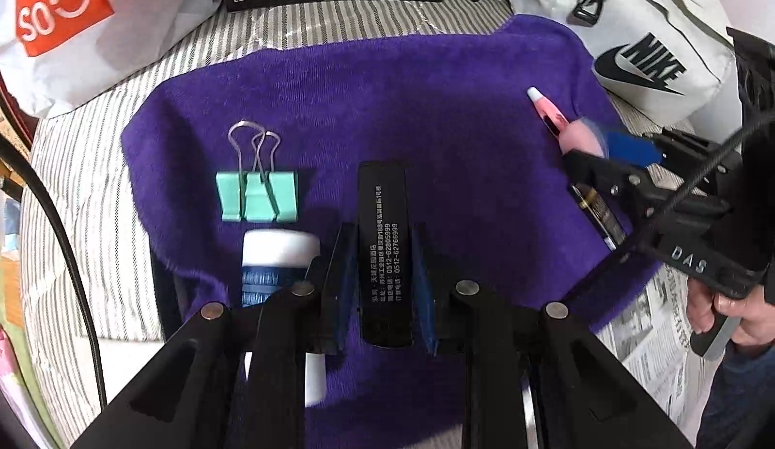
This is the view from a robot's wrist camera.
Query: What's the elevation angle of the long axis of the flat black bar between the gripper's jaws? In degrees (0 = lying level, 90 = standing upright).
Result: 3 deg.
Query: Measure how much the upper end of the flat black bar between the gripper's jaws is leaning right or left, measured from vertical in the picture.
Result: Left by 2 deg.
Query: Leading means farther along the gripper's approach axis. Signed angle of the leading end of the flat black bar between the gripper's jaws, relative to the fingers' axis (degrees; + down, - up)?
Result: -50
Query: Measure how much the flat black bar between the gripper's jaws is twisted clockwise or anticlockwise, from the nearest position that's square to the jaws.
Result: Anticlockwise by 2 deg.
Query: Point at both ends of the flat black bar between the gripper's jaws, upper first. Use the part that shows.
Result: (381,160) and (386,348)
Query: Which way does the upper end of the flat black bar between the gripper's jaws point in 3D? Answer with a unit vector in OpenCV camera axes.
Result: [-0.03, -0.98, 0.19]
